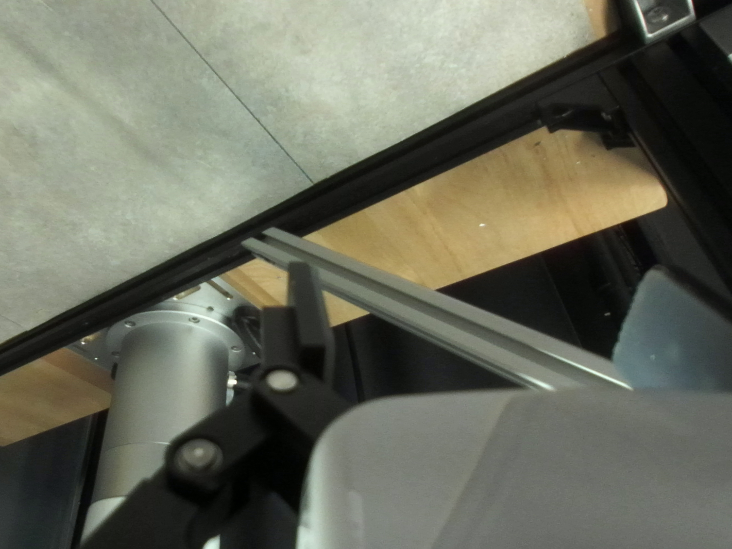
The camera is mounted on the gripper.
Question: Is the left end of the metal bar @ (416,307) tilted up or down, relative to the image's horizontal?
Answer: Up

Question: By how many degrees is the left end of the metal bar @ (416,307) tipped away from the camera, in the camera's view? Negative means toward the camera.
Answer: 38

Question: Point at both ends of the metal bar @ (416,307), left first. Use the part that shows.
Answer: (247,229) and (624,404)

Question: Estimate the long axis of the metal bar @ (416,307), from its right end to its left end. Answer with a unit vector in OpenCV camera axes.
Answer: (-0.71, -0.32, 0.63)

